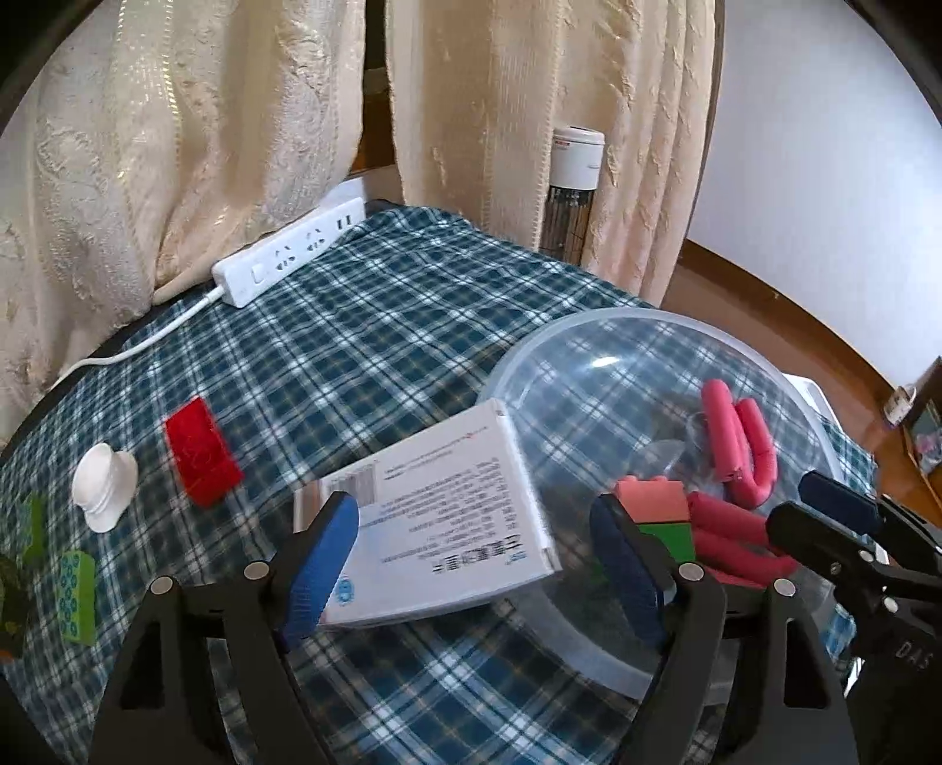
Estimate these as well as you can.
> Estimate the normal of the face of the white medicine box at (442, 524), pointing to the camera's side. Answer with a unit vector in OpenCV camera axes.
(-0.37, -0.57, -0.73)
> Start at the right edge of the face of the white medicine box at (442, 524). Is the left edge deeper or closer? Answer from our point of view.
deeper
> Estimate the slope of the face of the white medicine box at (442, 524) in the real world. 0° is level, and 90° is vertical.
23°
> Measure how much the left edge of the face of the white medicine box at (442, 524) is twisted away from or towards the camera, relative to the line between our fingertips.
23° away from the camera
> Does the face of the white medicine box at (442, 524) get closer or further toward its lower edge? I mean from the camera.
closer
